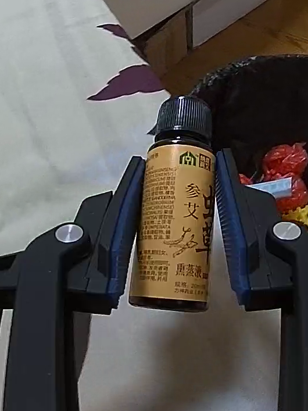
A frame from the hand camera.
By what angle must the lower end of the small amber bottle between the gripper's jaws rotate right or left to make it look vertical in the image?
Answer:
turn it right by 5°
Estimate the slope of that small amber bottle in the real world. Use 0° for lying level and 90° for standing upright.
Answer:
13°
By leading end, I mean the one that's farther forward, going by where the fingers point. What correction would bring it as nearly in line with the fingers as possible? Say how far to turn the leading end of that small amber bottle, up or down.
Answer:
turn it down by 40°
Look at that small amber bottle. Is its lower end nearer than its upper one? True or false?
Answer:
true
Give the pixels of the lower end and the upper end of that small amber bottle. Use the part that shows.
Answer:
(167, 310) and (186, 96)
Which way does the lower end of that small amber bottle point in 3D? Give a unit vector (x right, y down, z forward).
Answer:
x=-0.11, y=0.97, z=-0.24
